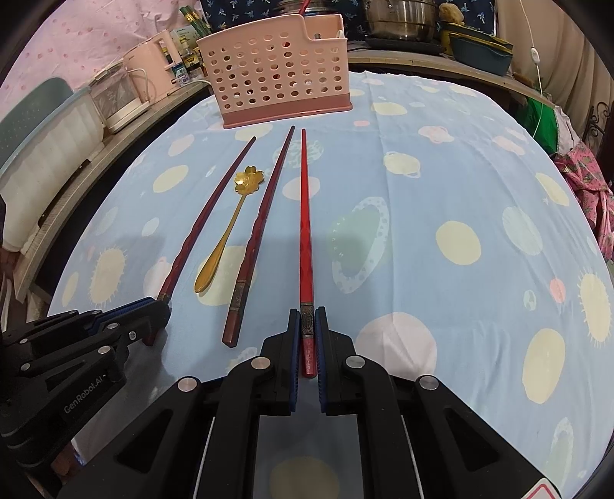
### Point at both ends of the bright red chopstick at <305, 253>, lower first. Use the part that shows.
<308, 377> and <303, 129>

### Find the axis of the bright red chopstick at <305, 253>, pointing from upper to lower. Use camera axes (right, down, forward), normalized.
x=0.02, y=0.79, z=-0.61

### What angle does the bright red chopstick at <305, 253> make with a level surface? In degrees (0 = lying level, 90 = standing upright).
2 deg

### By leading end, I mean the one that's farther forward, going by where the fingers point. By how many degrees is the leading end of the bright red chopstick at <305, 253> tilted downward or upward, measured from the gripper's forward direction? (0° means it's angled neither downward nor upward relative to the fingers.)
Up by 40 deg

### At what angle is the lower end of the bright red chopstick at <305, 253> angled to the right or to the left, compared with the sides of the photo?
Right by 1 deg

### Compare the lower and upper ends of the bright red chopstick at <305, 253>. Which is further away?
Upper

